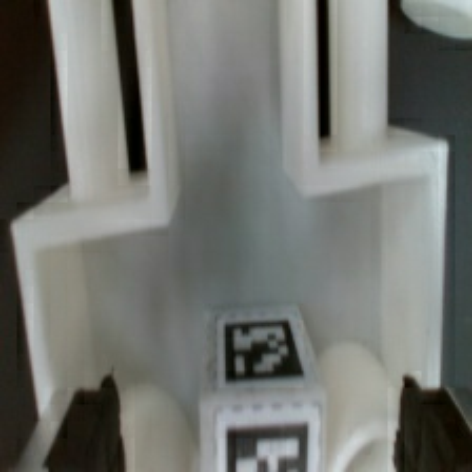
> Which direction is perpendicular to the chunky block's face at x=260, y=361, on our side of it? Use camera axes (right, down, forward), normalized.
[-0.01, -0.95, -0.30]
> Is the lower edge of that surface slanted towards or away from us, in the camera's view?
towards us
